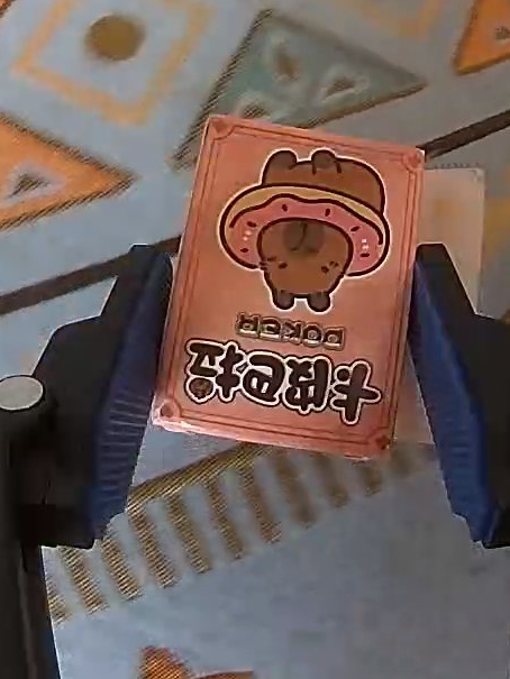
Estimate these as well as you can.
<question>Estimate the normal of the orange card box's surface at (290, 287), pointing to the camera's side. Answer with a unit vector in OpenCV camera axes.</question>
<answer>[0.10, -0.10, -0.99]</answer>
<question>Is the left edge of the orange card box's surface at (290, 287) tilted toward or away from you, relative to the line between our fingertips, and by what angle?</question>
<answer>toward by 7 deg</answer>
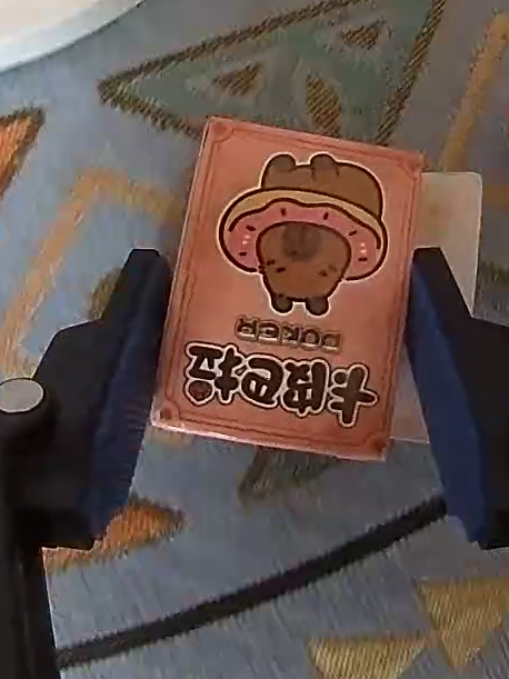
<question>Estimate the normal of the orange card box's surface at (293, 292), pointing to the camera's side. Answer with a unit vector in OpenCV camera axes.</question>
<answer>[0.04, 0.03, -1.00]</answer>
